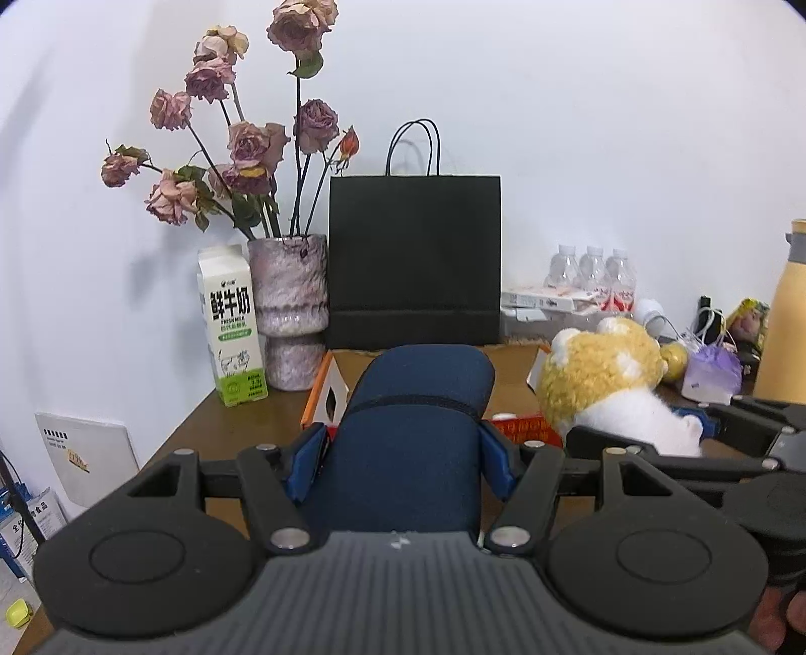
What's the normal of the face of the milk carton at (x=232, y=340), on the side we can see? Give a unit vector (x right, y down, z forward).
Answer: x=0.61, y=0.17, z=-0.77
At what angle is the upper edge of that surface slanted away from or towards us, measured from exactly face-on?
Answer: 12 degrees towards
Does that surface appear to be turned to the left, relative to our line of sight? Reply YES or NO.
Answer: NO
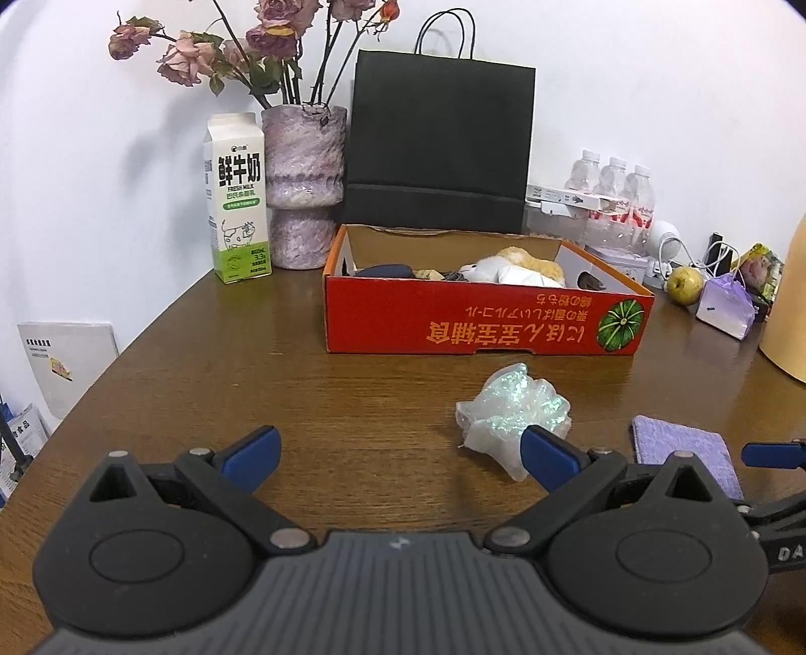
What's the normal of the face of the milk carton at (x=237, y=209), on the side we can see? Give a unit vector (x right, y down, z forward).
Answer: x=0.62, y=0.37, z=-0.69
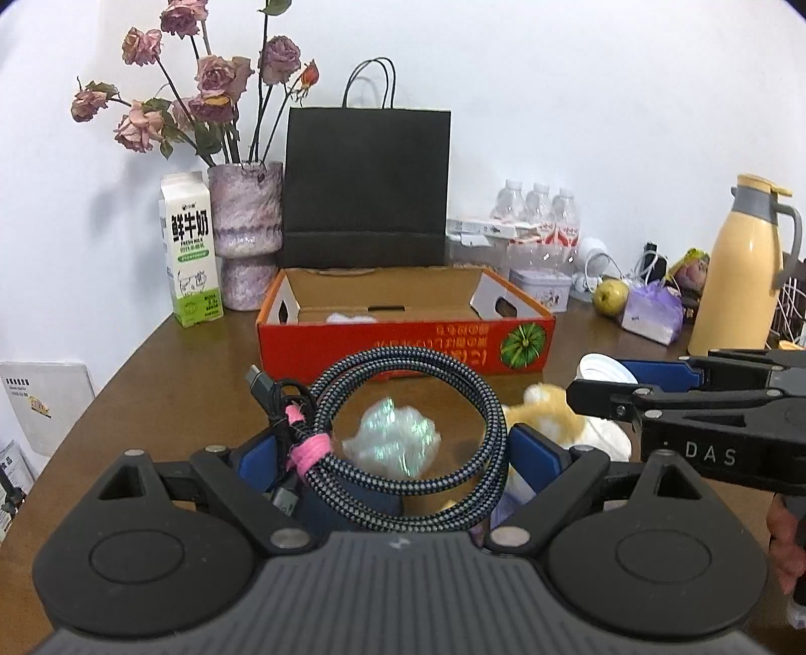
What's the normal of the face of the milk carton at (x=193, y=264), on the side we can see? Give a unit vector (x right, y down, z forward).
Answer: x=0.70, y=0.29, z=-0.65
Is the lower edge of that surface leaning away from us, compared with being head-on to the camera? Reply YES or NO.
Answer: YES
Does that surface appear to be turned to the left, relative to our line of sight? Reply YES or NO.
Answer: NO
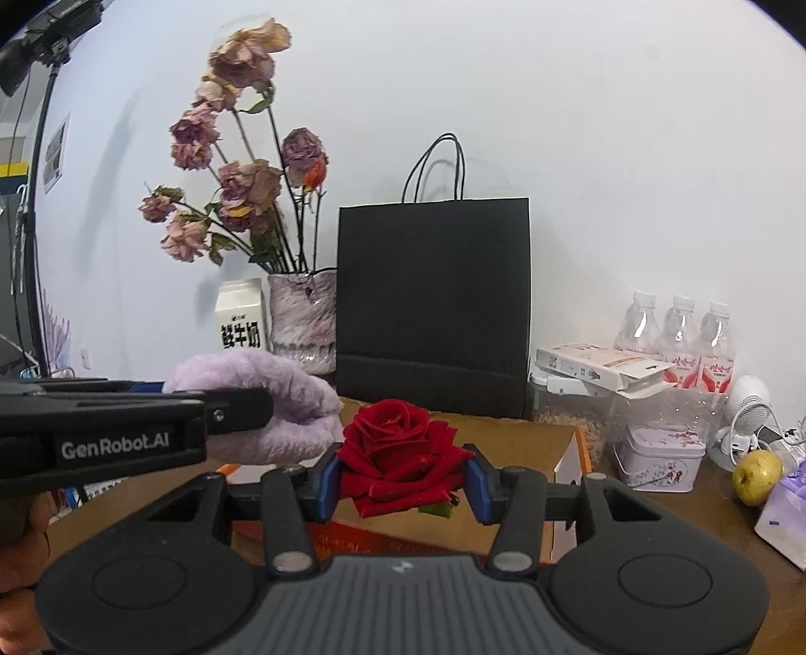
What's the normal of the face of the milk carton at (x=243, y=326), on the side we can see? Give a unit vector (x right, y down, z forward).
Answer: x=0.24, y=0.15, z=-0.96
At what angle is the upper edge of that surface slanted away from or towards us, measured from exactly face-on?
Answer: 8 degrees towards
